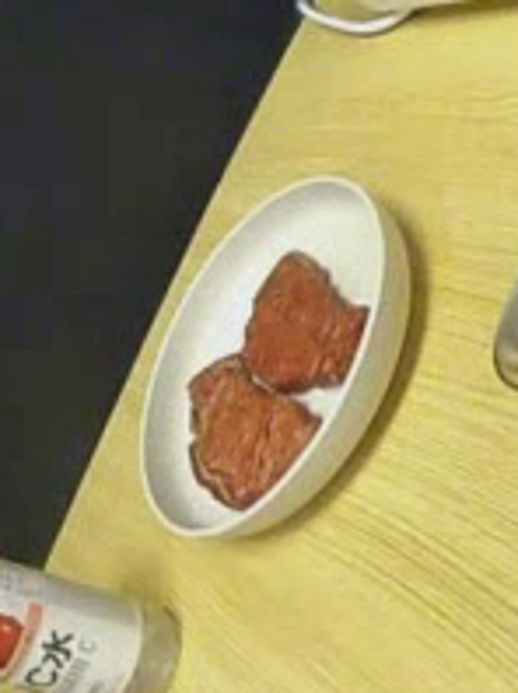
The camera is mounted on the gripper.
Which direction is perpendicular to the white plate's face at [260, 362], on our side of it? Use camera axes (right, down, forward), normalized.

[-0.82, -0.34, -0.46]

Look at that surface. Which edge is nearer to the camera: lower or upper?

the lower edge

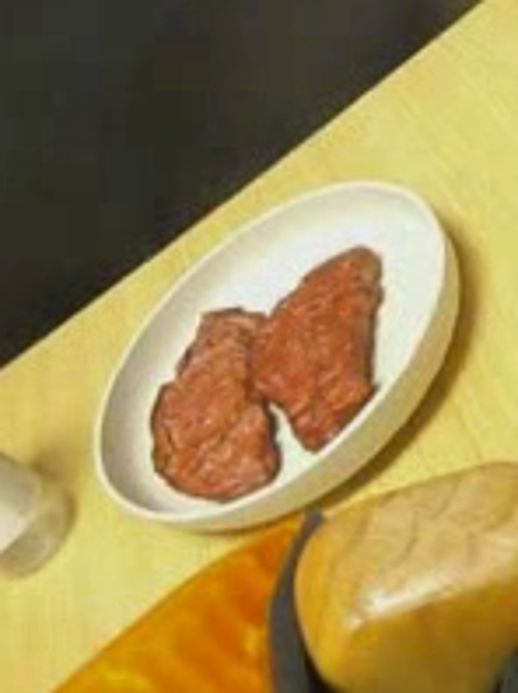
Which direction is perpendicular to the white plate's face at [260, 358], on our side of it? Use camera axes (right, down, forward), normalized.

[-0.62, -0.56, -0.54]

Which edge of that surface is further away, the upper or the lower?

the upper edge

